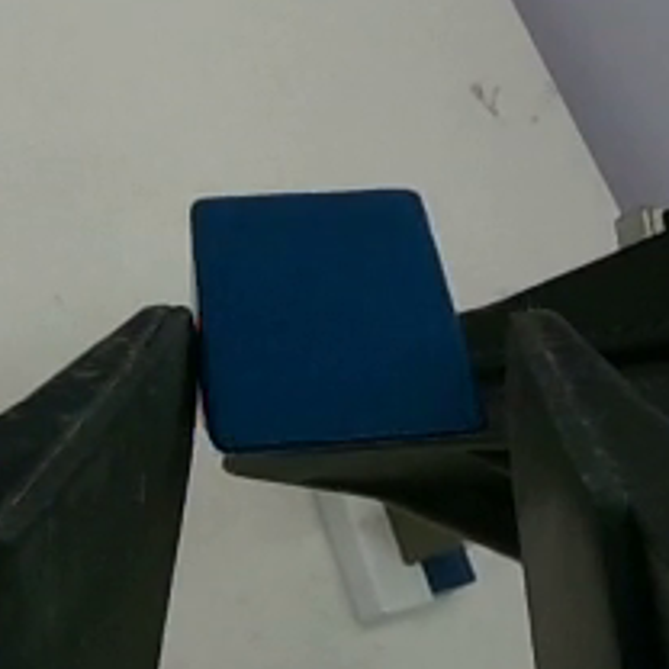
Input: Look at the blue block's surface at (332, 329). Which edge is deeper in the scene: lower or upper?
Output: upper
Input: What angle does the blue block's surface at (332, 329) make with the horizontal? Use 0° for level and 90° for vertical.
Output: 38°
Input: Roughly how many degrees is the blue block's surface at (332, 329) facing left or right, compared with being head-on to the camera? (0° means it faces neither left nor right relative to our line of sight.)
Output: 4° right
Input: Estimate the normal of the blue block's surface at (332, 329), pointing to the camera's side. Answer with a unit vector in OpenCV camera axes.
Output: (0.06, -0.62, -0.78)
